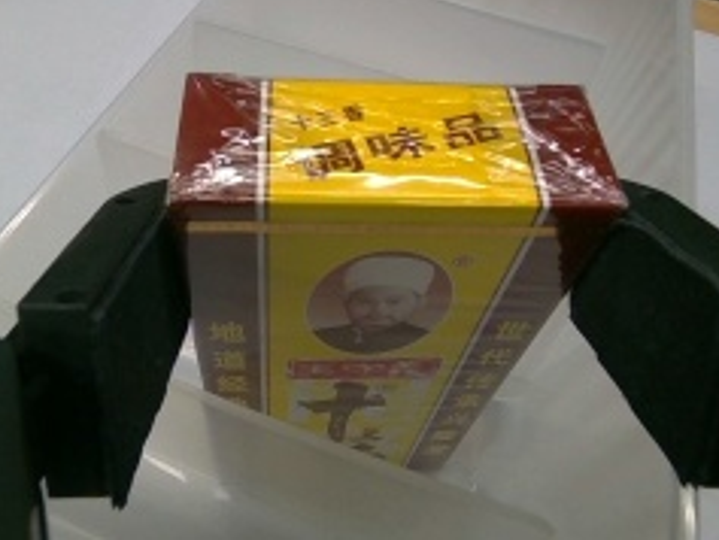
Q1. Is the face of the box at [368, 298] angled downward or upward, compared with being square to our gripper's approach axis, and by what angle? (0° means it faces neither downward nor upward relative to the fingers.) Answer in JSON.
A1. {"direction": "down", "degrees": 31}

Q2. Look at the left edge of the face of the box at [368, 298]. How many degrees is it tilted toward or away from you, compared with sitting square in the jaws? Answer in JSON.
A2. {"direction": "toward", "degrees": 2}

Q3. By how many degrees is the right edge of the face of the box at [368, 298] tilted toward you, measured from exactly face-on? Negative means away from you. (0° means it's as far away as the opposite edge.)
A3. -7

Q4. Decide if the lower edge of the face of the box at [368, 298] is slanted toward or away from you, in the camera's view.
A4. away

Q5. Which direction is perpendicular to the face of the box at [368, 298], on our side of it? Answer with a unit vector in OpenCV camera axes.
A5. (0.06, 0.84, -0.55)

